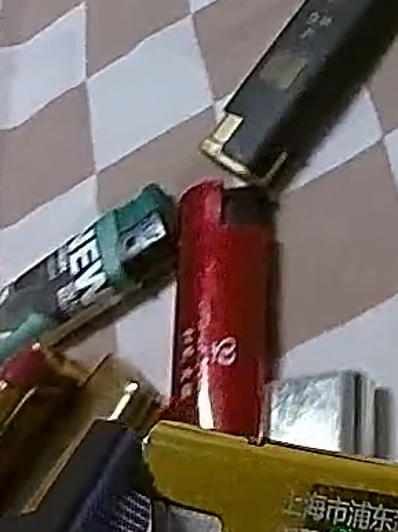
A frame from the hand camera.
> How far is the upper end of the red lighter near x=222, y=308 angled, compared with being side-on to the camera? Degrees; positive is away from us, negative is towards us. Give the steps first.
Ends: upper x=227, y=181; lower x=219, y=435
Axis, lower to upper (right, down, forward): [0.05, -0.87, 0.48]
Result: 27
